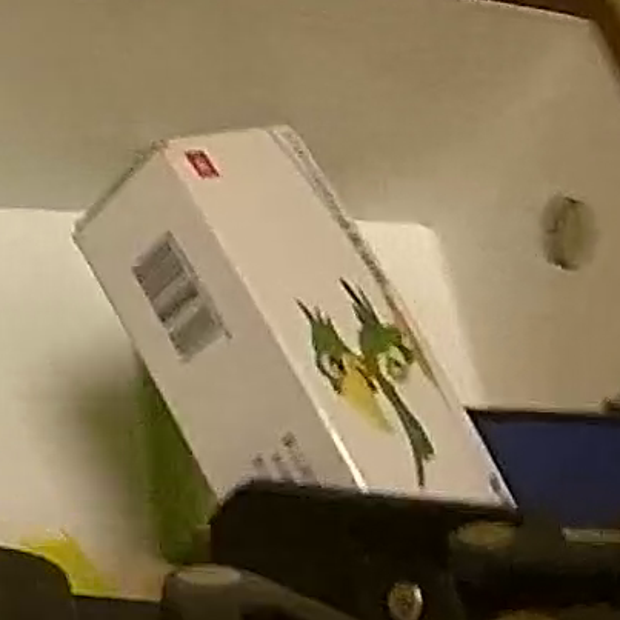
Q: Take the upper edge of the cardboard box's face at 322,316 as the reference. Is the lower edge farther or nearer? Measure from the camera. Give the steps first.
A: Normal (right, down, forward): [0.65, -0.52, -0.56]
Result: Nearer
